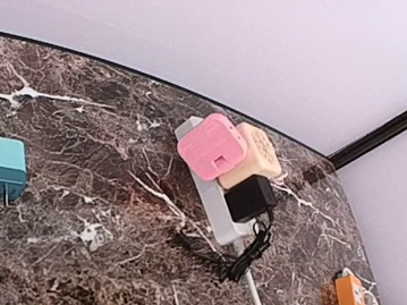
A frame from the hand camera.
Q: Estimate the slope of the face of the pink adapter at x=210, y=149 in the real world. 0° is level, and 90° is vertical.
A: 80 degrees
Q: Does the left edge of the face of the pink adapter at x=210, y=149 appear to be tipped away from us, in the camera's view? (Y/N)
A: Y
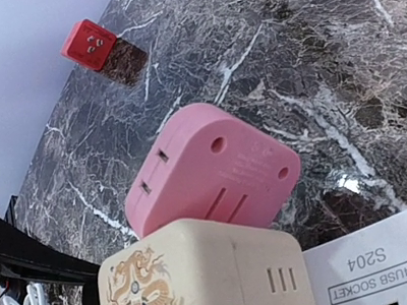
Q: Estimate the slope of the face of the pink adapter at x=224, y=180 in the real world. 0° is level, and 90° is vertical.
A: 89 degrees
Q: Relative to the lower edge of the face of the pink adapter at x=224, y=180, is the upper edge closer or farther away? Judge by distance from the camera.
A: closer
